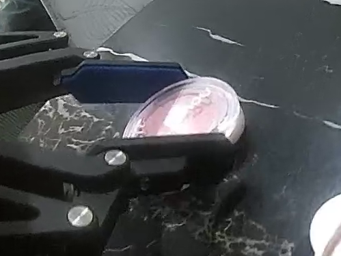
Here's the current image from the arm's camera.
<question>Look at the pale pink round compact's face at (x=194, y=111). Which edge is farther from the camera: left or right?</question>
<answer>The left edge</answer>
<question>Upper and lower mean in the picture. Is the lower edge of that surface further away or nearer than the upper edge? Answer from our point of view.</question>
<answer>Nearer</answer>
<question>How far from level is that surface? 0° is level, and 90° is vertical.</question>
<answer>4°</answer>
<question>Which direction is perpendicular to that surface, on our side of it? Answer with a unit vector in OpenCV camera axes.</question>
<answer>[-0.47, -0.59, -0.65]</answer>
